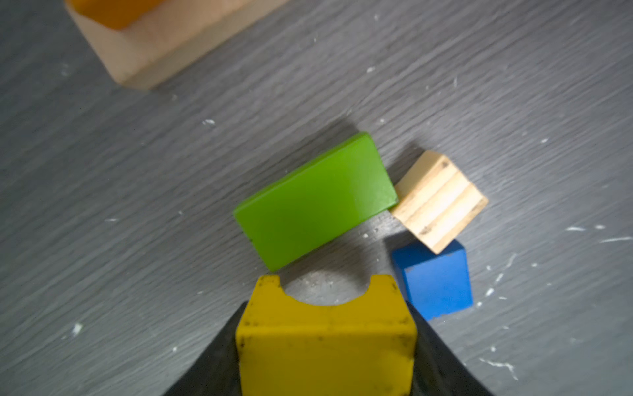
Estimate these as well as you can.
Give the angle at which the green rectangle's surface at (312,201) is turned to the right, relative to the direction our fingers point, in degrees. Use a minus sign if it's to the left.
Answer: 2
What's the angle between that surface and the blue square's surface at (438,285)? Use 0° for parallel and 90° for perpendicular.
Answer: 1°.
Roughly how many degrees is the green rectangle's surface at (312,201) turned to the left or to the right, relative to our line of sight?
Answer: 0°.
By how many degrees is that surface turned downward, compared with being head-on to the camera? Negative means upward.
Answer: 18
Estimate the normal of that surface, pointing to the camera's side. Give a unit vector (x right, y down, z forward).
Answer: [0.01, 0.29, -0.96]
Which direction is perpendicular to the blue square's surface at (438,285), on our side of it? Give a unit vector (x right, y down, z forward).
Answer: [0.01, 0.29, -0.96]
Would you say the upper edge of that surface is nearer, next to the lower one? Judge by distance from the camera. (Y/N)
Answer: Y
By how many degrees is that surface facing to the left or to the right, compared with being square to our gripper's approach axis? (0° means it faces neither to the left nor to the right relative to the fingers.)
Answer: 1° right.
